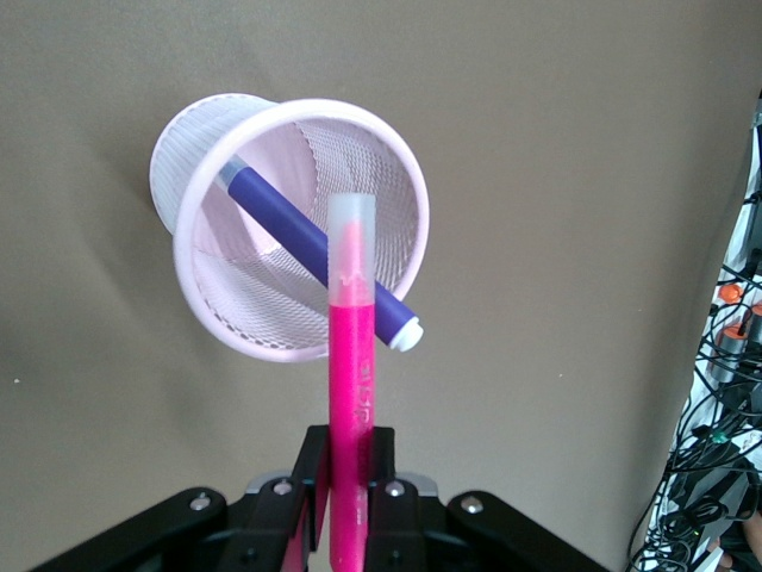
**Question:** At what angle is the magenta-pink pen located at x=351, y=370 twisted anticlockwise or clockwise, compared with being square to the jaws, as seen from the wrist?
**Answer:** 2° clockwise

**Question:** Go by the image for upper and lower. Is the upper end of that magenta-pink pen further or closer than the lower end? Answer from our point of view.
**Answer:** closer

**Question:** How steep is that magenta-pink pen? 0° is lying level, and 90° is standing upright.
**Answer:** 17°

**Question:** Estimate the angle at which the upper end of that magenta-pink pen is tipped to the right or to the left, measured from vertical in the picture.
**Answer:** 1° to the right

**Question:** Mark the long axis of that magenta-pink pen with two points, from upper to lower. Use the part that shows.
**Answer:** x=353, y=193 and x=349, y=571

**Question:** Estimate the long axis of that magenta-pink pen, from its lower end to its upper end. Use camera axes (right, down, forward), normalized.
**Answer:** x=0.02, y=-1.00, z=-0.09

